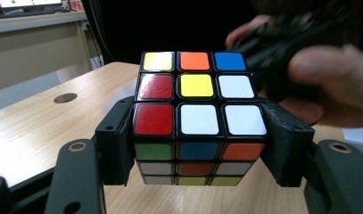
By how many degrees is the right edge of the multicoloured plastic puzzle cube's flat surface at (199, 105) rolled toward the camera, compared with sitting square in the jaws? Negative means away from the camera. -1
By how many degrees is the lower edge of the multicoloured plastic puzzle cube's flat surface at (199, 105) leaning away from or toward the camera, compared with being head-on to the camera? toward by 37°
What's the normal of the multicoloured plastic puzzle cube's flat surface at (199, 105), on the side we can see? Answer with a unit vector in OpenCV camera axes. x=0.05, y=-0.59, z=-0.81
